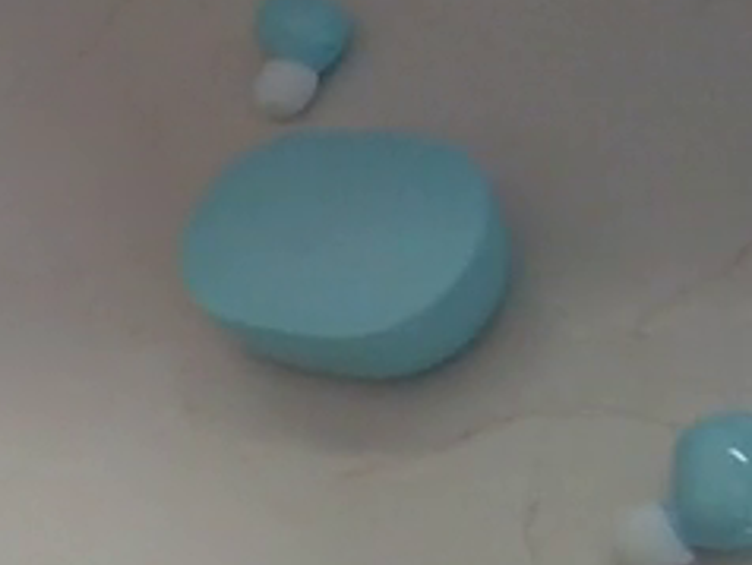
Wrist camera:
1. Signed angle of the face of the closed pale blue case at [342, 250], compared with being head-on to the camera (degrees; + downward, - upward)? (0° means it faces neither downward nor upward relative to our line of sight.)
-32
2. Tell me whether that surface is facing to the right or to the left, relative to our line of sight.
to the left
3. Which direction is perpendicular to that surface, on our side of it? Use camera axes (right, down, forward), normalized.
[-0.34, -0.48, -0.81]
